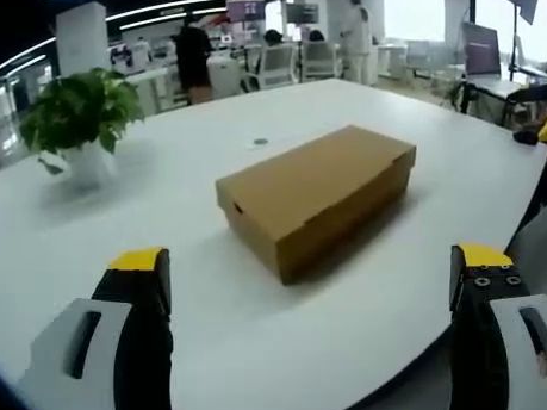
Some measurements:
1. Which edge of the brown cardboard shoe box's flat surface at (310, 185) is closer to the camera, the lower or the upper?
the lower edge
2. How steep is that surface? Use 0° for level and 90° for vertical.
2 deg
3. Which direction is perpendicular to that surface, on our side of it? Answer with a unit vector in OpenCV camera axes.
(-0.12, -0.75, -0.65)
